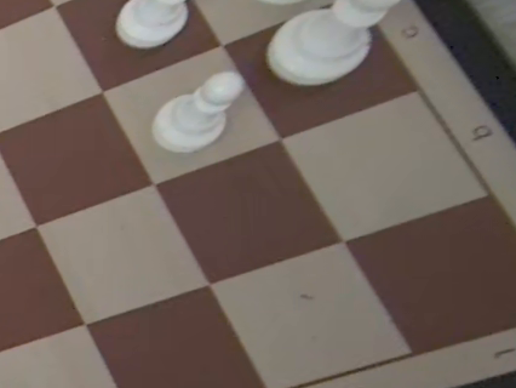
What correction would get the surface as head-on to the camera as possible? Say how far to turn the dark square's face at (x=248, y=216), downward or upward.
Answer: turn it 23° down
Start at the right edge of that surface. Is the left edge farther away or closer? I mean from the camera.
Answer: closer
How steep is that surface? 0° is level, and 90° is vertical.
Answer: 1°
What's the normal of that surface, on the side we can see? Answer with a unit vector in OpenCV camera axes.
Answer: [0.39, -0.37, -0.84]
